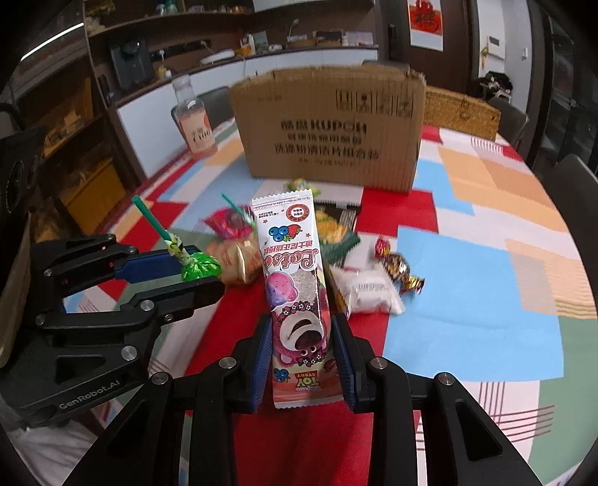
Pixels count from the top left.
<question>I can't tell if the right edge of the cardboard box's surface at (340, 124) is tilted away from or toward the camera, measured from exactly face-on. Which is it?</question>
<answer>toward the camera</answer>
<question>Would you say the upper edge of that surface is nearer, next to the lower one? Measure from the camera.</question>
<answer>yep</answer>
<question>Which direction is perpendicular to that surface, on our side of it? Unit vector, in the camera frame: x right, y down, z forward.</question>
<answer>[-0.32, 0.76, -0.57]</answer>
